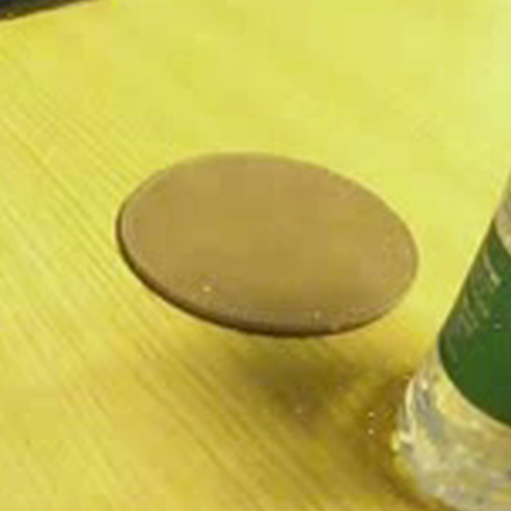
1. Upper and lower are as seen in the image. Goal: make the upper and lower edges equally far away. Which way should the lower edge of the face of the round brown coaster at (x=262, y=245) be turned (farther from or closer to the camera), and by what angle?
turn it farther from the camera by 54°
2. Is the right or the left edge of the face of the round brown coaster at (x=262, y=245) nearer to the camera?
the left edge
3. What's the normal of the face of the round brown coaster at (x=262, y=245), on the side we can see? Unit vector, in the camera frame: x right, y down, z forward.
x=0.23, y=-0.78, z=-0.59
